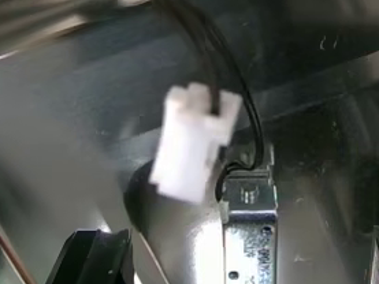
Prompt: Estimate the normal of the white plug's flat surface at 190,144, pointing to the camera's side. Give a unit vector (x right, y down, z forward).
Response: (-0.09, 0.53, -0.84)

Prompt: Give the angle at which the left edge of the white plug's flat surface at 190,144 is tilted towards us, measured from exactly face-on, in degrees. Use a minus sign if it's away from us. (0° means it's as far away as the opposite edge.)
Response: -6

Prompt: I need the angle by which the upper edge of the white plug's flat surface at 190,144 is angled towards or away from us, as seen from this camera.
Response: 32 degrees towards

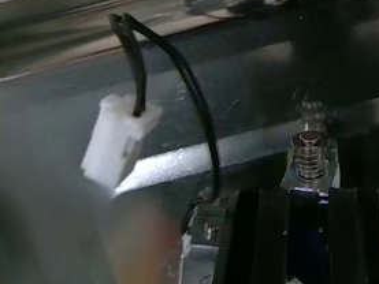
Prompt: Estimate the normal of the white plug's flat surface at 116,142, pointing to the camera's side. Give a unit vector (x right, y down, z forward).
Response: (-0.21, 0.41, -0.89)

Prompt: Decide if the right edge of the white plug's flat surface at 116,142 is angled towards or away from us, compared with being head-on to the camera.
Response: Towards

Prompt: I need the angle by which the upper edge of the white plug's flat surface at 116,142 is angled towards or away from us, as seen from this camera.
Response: 25 degrees towards

